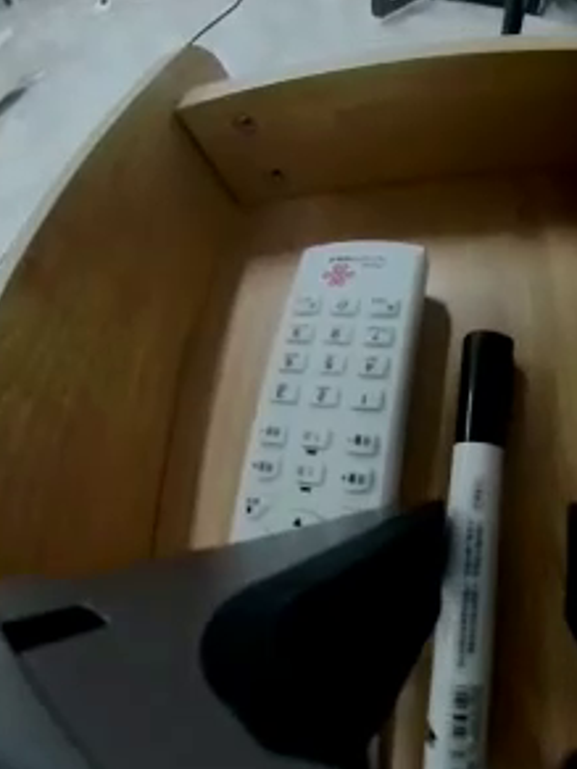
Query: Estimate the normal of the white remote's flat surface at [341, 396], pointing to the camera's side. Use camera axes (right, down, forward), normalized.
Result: [-0.43, -0.32, -0.84]
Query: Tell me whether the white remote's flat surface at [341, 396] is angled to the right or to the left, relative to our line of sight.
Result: left
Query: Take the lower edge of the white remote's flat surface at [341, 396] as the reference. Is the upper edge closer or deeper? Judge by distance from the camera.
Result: deeper
